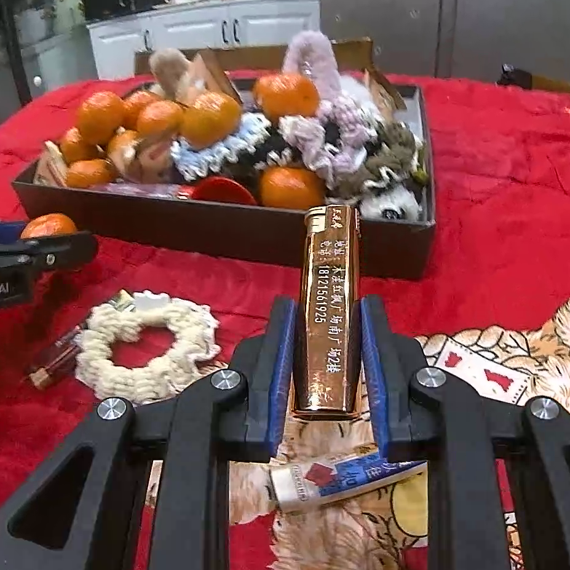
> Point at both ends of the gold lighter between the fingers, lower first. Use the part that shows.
[324, 420] and [332, 204]
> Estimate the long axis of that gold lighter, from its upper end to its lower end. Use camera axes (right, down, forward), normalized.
(-0.10, 0.84, -0.54)
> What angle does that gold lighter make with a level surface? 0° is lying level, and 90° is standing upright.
9 degrees
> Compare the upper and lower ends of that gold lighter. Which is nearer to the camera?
Lower
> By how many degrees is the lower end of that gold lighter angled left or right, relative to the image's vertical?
2 degrees left
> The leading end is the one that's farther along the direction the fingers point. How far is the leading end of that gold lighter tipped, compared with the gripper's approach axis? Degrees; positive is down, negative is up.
-31
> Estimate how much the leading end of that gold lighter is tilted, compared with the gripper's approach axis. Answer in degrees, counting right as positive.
2
